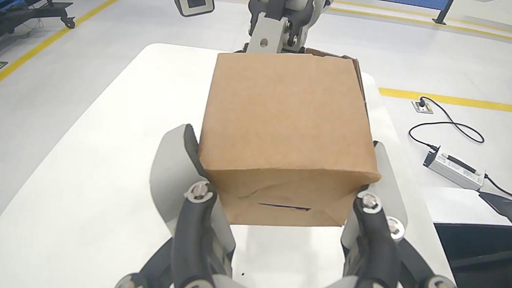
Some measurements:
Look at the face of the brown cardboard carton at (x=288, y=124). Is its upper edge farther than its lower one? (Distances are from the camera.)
yes
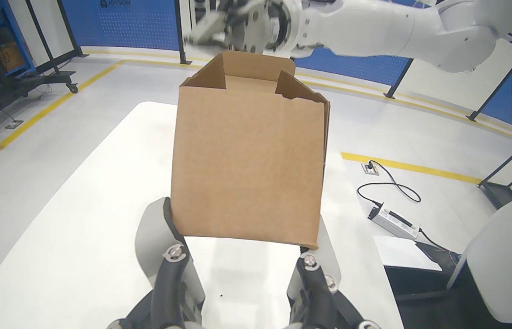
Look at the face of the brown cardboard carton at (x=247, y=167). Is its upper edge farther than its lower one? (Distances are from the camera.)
yes
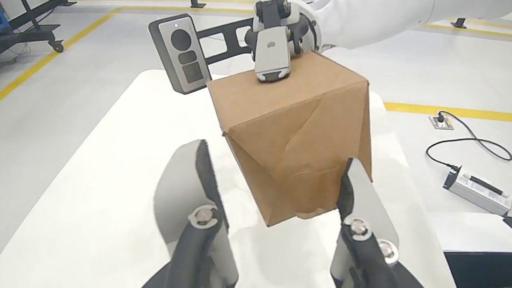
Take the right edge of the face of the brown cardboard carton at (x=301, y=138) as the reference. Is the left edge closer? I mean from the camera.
yes
